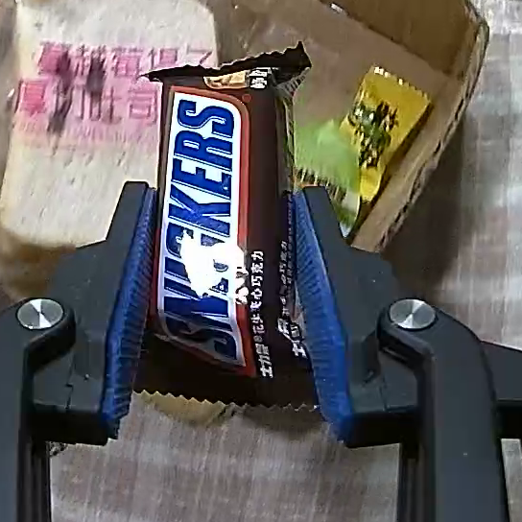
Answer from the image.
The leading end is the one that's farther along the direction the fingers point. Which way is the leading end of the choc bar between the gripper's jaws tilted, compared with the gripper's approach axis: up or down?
Up
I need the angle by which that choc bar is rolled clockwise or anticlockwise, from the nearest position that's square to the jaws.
Clockwise by 2°
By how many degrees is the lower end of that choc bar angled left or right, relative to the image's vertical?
Left by 1°
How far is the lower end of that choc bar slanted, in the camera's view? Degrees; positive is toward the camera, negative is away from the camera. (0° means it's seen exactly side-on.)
6
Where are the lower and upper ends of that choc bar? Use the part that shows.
221,406 and 230,46
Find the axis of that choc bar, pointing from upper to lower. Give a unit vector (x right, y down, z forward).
x=-0.01, y=1.00, z=-0.05
